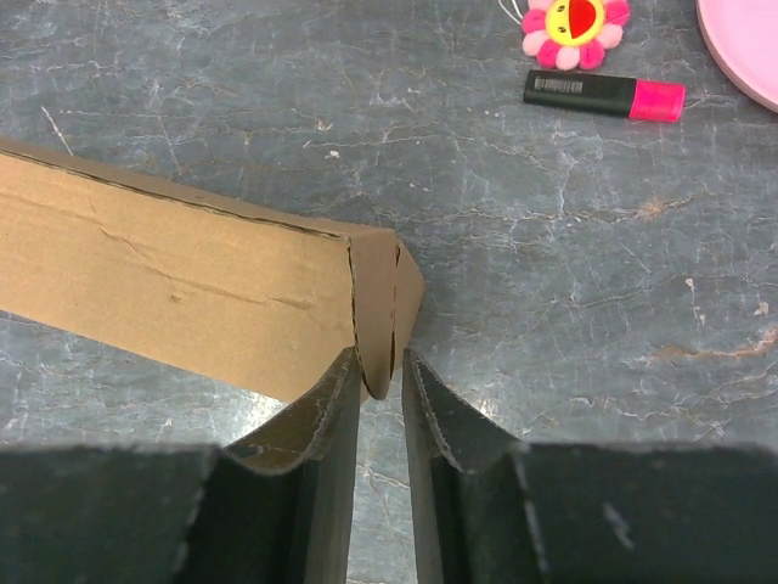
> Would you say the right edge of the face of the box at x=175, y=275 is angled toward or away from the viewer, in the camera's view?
Toward
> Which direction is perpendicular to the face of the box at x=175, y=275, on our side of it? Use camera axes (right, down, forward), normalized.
(-0.16, 0.02, -0.99)
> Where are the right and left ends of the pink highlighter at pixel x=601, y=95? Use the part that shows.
x=684, y=105 and x=525, y=85
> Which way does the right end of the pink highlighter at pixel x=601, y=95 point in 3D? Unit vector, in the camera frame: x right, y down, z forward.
(0.96, 0.20, -0.19)
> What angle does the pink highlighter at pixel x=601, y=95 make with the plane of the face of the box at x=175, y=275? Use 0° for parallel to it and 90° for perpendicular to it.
2°
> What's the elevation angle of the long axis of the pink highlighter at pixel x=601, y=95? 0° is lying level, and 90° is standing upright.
3°
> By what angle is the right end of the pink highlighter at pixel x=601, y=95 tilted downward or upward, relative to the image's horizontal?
7° down
